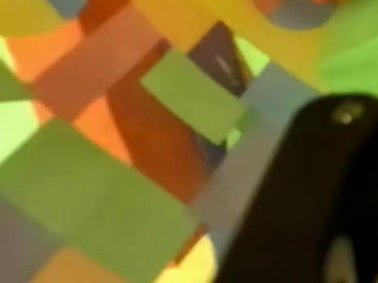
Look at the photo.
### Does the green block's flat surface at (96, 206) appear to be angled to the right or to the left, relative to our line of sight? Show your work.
Normal (right, down, forward): x=0.39, y=-0.29, z=-0.88
Result: Right.

